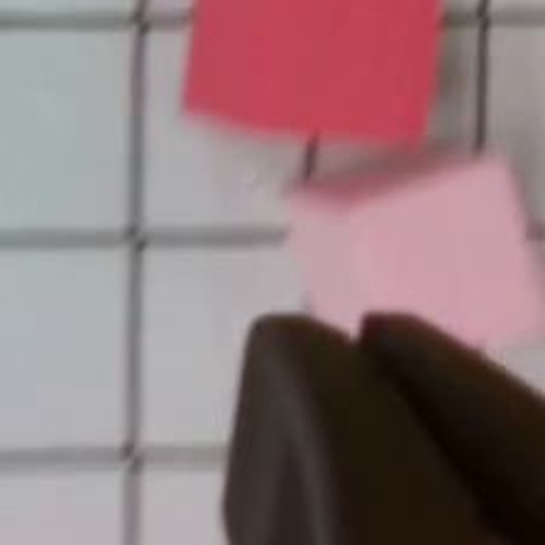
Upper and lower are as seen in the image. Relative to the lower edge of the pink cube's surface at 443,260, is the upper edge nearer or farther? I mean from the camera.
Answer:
nearer
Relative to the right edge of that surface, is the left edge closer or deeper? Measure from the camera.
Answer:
closer
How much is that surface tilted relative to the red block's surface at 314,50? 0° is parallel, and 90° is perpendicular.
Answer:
2°
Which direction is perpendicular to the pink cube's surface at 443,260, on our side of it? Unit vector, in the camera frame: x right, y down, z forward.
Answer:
[0.43, 0.15, -0.89]
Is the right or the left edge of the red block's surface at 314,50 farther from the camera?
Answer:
right
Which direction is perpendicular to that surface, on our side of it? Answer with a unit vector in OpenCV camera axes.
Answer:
[0.43, 0.19, -0.88]
